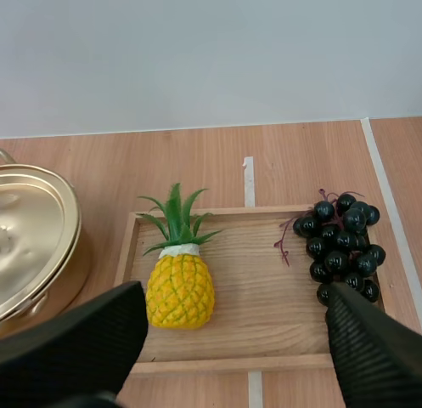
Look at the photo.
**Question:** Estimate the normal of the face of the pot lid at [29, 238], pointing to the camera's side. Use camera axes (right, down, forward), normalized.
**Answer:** (-0.13, -0.60, -0.79)

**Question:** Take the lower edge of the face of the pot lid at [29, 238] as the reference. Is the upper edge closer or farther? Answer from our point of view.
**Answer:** Farther

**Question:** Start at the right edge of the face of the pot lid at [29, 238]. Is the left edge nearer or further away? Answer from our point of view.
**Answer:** Further away

